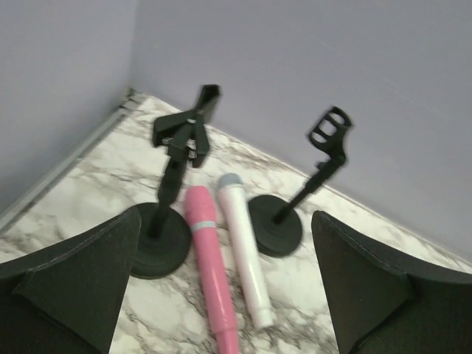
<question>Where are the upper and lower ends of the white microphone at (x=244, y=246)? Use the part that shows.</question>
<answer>(x=226, y=173) and (x=263, y=328)</answer>
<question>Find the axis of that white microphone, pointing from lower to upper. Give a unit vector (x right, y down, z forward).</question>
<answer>[-0.21, -0.84, 0.50]</answer>
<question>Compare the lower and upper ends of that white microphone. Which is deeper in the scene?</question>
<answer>upper</answer>
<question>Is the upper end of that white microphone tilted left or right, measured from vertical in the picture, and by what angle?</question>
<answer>left by 13 degrees</answer>
